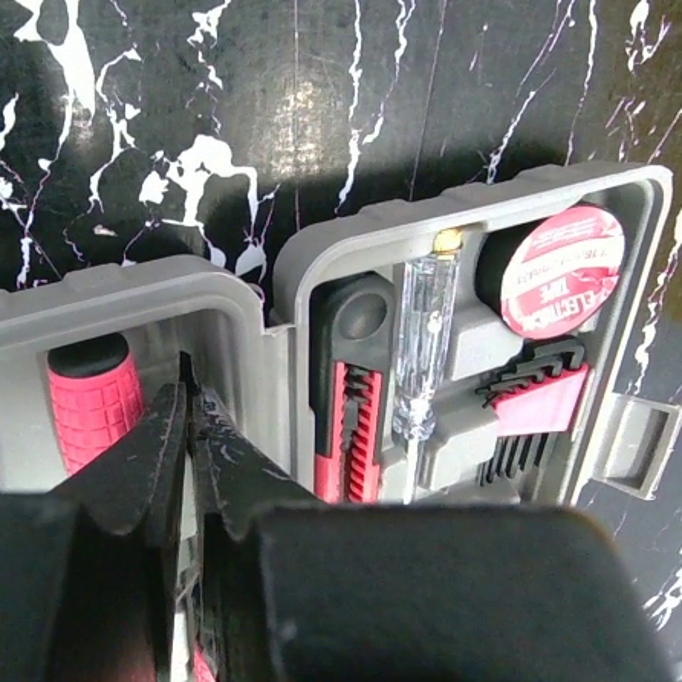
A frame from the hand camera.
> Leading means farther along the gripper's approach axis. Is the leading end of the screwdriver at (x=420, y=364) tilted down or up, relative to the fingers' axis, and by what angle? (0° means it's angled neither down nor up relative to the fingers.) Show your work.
Ends: upper (x=436, y=228); lower (x=404, y=502)
Axis, lower to upper (right, down, forward): (0.03, -0.83, -0.55)
Fingers: (-0.14, -0.78, 0.61)
Result: 72 degrees up
